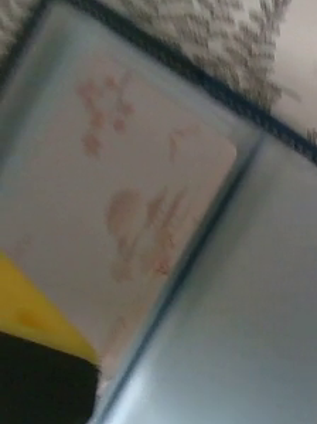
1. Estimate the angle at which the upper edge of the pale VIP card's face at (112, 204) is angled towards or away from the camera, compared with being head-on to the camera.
8 deg away
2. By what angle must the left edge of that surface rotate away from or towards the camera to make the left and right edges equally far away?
Turn it 46 deg towards the camera
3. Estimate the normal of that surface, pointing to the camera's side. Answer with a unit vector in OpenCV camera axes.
(-0.67, -0.09, -0.73)
